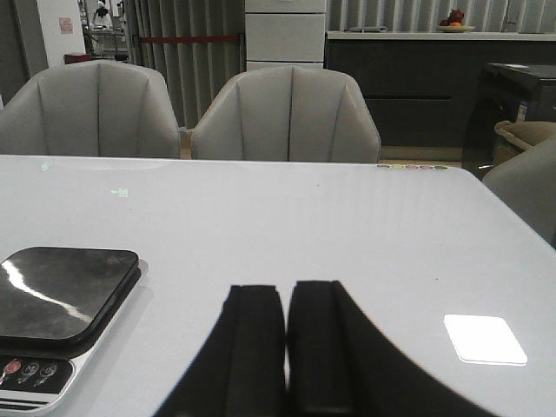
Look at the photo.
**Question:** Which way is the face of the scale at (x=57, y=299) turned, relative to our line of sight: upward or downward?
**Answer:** Up

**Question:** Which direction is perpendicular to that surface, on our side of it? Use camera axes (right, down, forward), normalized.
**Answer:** (0.00, -0.91, -0.41)

